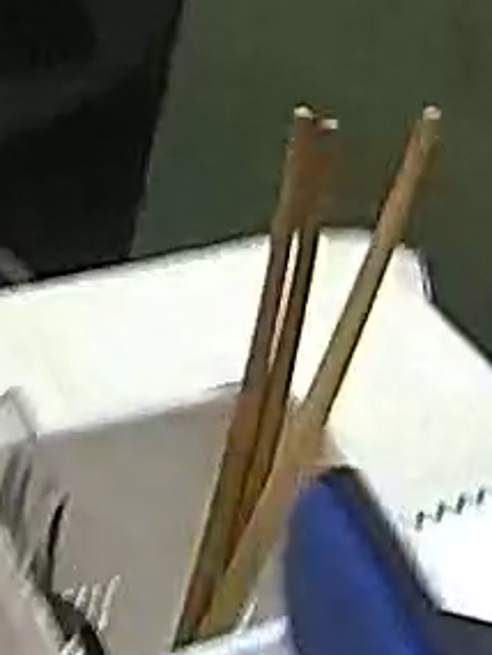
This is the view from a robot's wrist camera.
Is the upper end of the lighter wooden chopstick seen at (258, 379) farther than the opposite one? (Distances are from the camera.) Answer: No
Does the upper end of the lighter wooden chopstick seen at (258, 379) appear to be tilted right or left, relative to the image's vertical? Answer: Right
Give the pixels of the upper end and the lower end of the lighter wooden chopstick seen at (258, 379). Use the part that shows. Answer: (320, 109) and (185, 647)
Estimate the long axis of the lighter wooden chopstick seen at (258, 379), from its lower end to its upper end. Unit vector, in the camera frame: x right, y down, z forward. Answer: x=0.21, y=-0.90, z=-0.38
